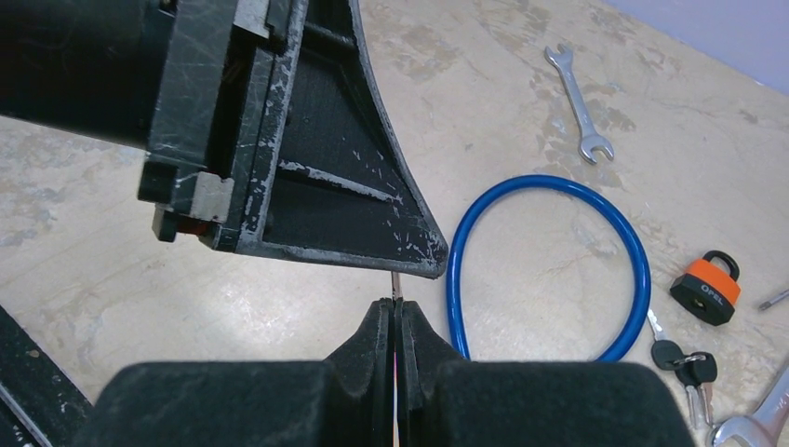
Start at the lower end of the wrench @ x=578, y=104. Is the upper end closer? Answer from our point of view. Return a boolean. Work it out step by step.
Ends: upper x=555, y=42; lower x=600, y=164
Axis, lower to upper (right, down, forward): [-0.07, -0.89, 0.46]
Result: false
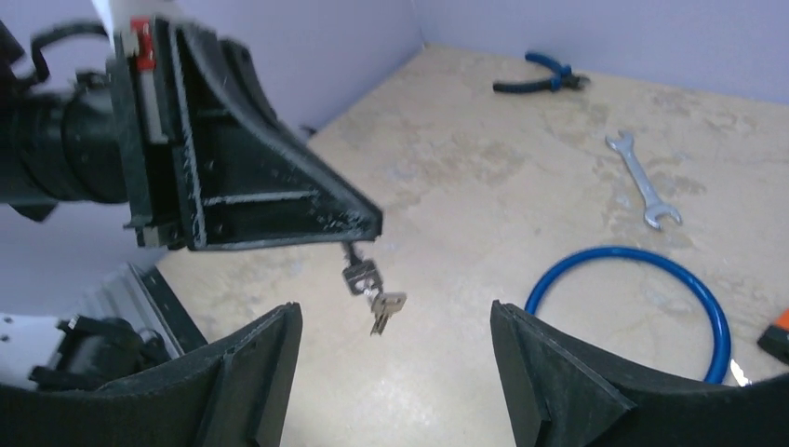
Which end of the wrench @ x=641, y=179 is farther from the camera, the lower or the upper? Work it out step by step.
Ends: upper x=616, y=131; lower x=666, y=229
Axis, lower to upper (right, down, forward): [0.04, -0.75, 0.66]
Result: the upper end
